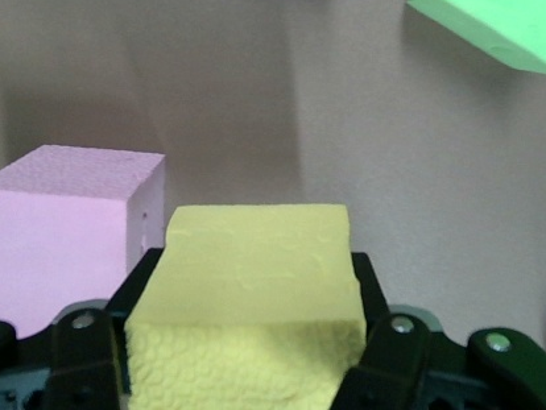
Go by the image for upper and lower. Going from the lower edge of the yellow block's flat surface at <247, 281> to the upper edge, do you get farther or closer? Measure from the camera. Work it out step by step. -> Normal (right, down, forward): [0.00, -0.91, -0.41]
Result: farther
